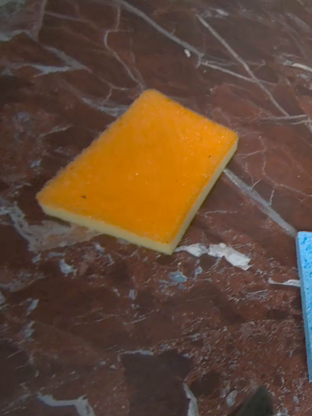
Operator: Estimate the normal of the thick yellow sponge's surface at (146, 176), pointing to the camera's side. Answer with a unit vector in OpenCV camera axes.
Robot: [-0.04, -0.50, -0.86]
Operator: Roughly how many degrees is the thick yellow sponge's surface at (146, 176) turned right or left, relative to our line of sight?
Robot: 3 deg left
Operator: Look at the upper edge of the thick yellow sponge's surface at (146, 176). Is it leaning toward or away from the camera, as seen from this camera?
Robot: Away
